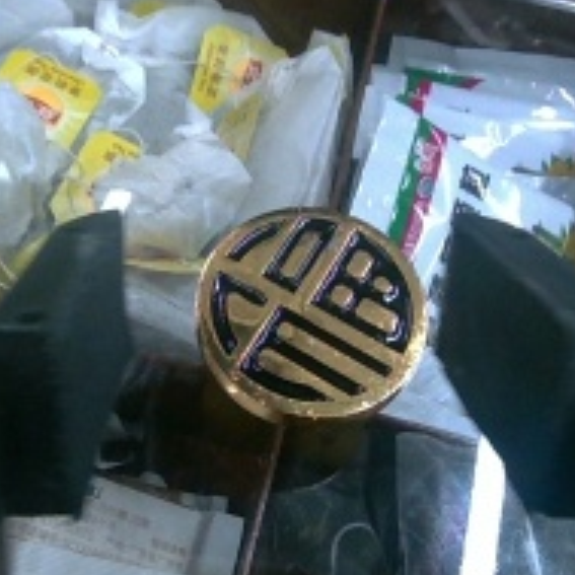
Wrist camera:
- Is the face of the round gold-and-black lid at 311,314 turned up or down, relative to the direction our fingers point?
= up
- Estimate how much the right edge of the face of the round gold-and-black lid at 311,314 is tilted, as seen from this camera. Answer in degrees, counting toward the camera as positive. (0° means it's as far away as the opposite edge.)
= -7
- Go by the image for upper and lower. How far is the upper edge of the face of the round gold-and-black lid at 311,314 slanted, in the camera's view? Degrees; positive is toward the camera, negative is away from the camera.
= -20
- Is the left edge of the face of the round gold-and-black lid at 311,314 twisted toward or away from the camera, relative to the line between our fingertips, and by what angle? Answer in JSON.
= {"direction": "none", "degrees": 0}
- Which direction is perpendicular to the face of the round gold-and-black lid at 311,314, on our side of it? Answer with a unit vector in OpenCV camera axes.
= [0.08, -0.38, -0.92]
